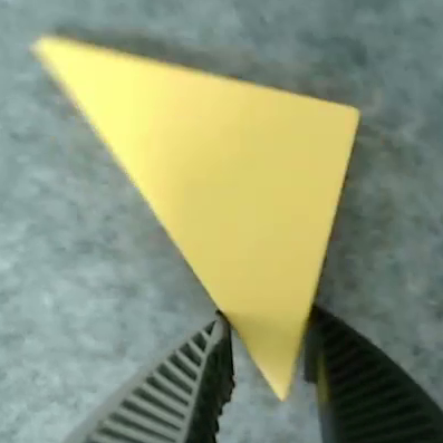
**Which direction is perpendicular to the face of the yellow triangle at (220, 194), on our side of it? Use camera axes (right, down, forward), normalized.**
[-0.12, 0.17, -0.98]

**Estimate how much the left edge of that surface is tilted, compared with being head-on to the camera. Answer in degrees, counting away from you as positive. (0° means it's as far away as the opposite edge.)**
7

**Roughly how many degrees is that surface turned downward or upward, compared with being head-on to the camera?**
7 degrees downward

